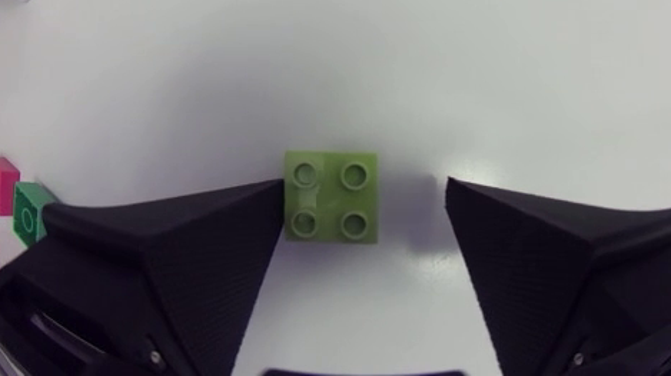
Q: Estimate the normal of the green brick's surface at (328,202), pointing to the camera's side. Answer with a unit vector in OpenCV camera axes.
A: [-0.13, 0.12, -0.98]
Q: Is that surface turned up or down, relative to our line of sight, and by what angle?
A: Down by 10°
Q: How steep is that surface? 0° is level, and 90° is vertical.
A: 4°
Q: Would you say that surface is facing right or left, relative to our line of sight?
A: Left
